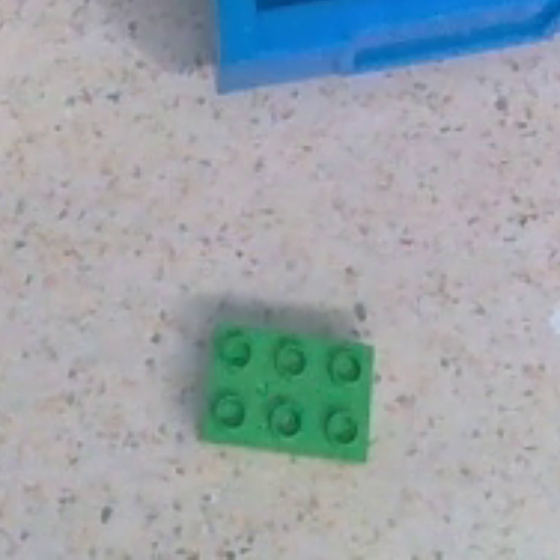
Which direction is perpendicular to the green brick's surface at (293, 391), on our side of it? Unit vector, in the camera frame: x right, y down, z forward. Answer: x=0.07, y=-0.15, z=-0.99
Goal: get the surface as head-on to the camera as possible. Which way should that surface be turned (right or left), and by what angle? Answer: turn it left by 4 deg
